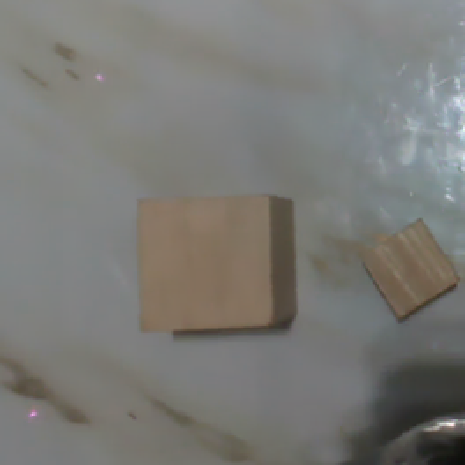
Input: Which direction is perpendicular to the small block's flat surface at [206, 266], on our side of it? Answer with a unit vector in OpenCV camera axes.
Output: (-0.26, -0.03, -0.96)
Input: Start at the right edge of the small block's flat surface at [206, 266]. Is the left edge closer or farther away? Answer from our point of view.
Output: Farther away.
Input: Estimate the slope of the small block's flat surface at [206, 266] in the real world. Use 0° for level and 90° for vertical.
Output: 2°.
